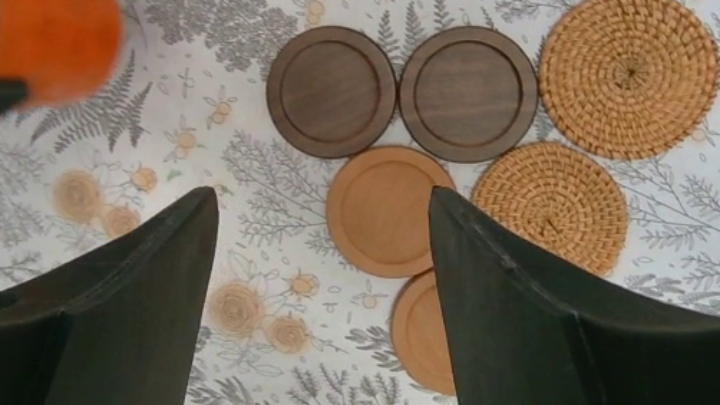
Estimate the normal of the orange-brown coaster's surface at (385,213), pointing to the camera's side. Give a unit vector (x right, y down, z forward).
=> (-0.11, 0.18, -0.98)
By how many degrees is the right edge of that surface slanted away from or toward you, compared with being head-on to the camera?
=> 4° toward
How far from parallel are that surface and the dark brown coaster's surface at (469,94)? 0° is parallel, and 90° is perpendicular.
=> 0°
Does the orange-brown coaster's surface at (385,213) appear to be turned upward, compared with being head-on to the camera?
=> nope
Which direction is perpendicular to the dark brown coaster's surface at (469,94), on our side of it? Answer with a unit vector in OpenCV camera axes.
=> (-0.11, 0.18, -0.98)
